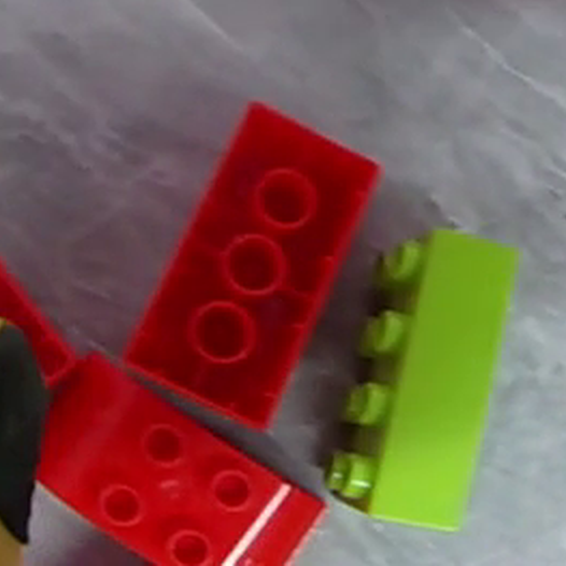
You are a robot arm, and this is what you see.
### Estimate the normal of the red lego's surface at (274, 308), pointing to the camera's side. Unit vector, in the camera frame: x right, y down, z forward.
x=0.16, y=-0.10, z=-0.98

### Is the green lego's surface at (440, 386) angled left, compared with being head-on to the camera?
no

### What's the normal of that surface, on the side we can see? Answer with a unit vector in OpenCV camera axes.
x=0.16, y=-0.10, z=-0.98

